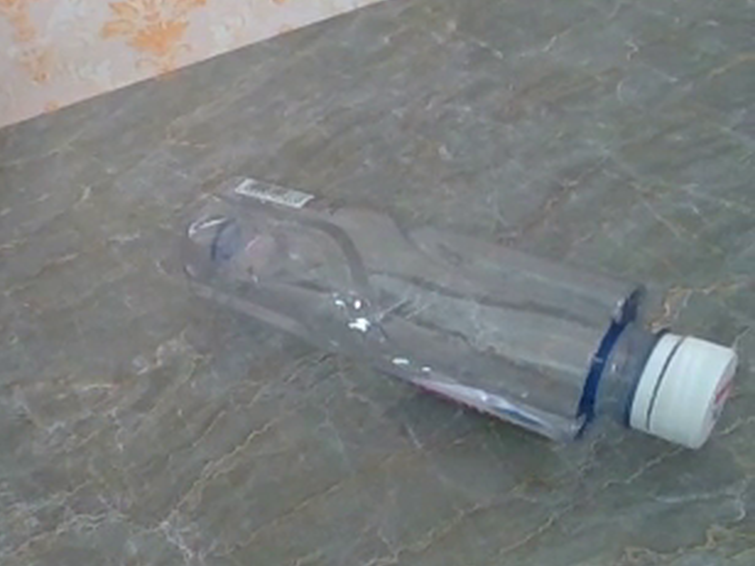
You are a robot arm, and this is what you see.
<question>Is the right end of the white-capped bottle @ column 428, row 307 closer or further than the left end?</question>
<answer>Closer</answer>
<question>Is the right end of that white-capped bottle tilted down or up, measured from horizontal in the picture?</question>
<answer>Down</answer>
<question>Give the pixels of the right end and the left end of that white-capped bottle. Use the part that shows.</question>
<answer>column 720, row 411 and column 192, row 222</answer>
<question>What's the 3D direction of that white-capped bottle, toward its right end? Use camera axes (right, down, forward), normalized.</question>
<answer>[0.87, 0.33, -0.37]</answer>
